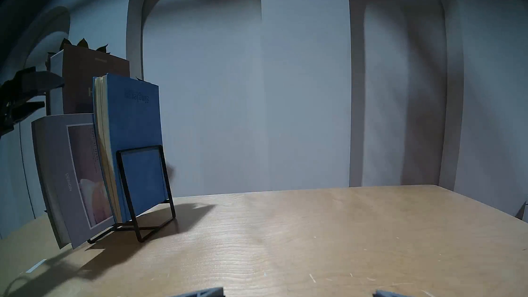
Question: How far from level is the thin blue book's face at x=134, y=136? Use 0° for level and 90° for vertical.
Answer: 86°.

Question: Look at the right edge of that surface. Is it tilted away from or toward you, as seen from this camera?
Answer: Away from me.

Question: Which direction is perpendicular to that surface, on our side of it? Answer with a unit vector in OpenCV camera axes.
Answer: (0.96, 0.02, -0.27)

